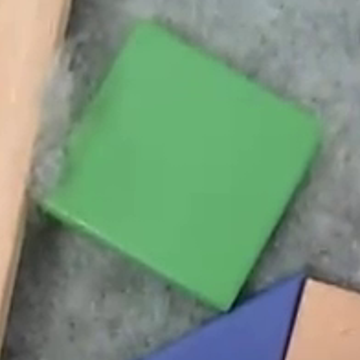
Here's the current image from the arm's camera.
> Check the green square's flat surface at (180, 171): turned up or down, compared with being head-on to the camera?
up
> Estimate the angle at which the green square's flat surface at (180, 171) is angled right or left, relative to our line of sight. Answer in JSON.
{"direction": "right", "degrees": 4}
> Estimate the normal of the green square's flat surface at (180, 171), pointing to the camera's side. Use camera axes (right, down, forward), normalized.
x=0.07, y=-0.19, z=-0.98
